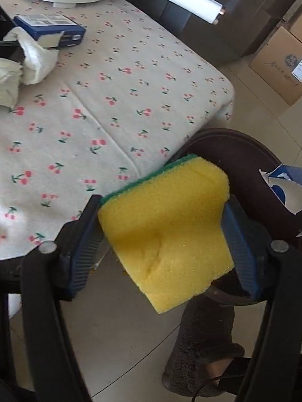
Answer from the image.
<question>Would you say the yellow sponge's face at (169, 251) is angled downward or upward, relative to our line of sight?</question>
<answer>Down.</answer>
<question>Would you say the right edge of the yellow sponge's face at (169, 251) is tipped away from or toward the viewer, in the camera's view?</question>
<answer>Away.</answer>
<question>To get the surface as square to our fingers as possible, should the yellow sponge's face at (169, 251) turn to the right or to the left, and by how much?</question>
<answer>Turn it left by 14 deg.</answer>
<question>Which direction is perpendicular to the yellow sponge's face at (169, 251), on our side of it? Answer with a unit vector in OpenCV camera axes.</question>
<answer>x=0.21, y=0.46, z=-0.86</answer>
